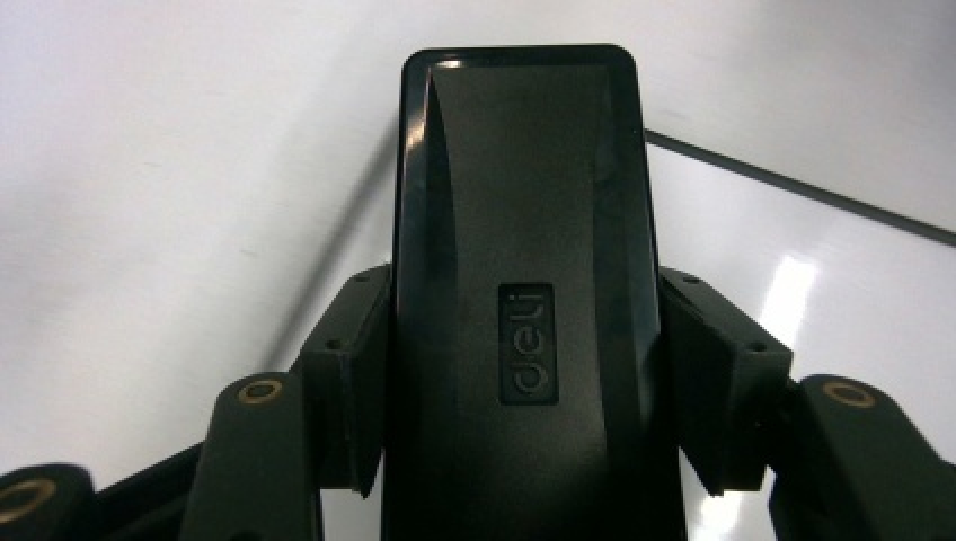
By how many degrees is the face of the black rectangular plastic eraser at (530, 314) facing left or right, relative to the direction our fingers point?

2 degrees left

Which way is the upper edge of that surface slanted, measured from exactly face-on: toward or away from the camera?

away from the camera

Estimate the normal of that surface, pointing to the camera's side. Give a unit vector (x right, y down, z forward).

x=-0.03, y=-0.24, z=-0.97

